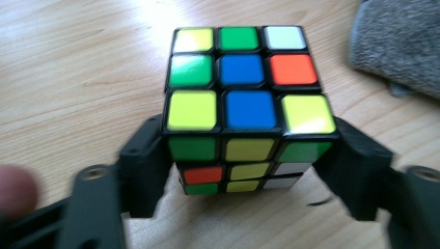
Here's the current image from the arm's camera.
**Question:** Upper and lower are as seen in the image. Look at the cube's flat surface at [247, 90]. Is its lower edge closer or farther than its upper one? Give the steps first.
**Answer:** Normal (right, down, forward): x=0.04, y=-0.51, z=-0.86
Result: closer

